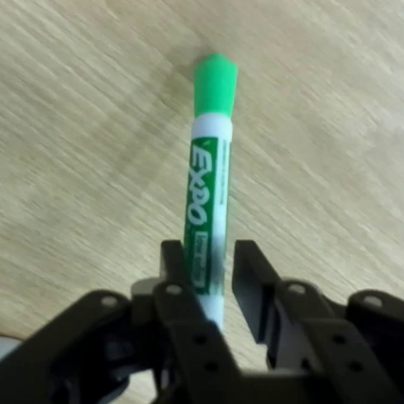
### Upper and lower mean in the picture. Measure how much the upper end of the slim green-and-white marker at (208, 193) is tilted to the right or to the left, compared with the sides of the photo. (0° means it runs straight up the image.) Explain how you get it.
Ends: upper (216, 53); lower (201, 327)
Result: 3° to the right.

